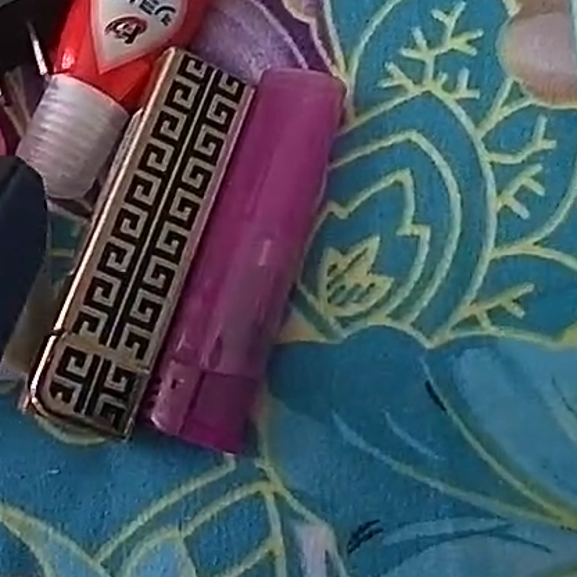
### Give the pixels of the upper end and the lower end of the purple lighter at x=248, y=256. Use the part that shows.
x=307, y=68 and x=189, y=442

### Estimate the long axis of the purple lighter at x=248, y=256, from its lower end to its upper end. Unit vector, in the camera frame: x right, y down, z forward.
(0.27, -0.94, 0.21)

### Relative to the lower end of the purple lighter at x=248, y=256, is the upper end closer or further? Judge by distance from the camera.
further

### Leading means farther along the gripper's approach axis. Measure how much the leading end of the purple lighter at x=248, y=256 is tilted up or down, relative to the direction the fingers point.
39 deg up

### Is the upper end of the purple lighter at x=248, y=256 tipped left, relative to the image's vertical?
no

